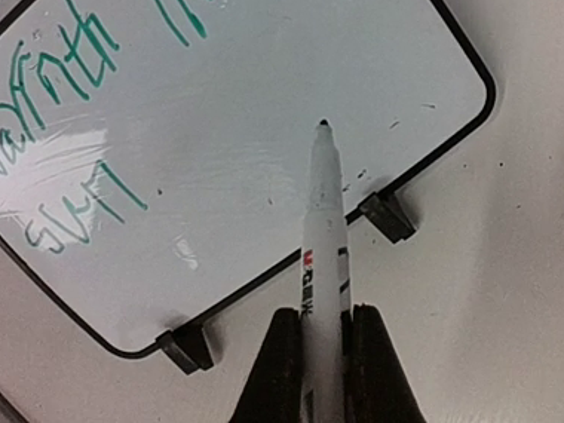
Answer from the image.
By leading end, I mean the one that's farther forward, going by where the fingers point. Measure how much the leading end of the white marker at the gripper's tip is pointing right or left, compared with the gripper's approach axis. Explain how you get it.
Ends: upper (327, 121); lower (322, 422)
Axis, lower to upper (right, down, forward): [0.08, -0.74, 0.67]
Fingers: [0.07, -0.67, 0.73]
Result: 1° right
